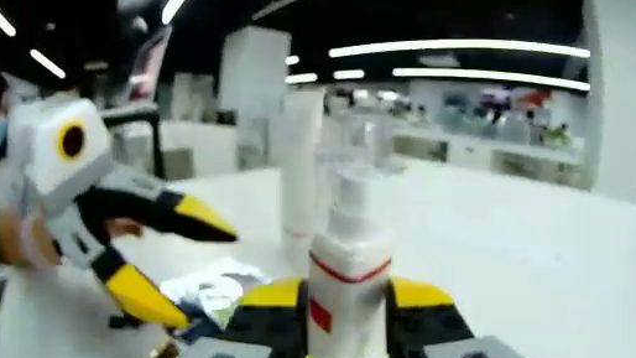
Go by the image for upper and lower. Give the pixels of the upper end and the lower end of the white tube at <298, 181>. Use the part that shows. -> <305, 88> and <296, 275>
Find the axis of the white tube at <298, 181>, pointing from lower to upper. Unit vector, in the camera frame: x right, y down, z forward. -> [0.07, -0.97, -0.24]
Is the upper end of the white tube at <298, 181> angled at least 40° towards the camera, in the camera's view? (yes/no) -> no
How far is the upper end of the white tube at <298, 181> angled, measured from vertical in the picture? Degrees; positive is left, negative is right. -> -3
